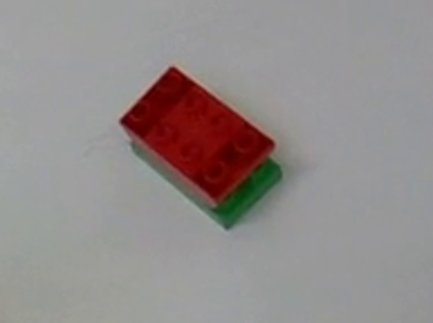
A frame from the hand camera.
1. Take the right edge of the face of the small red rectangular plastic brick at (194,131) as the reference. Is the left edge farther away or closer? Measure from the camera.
farther away
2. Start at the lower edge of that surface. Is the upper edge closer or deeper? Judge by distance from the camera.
deeper
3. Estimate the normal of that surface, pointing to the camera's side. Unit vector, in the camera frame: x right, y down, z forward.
(-0.21, -0.45, -0.87)
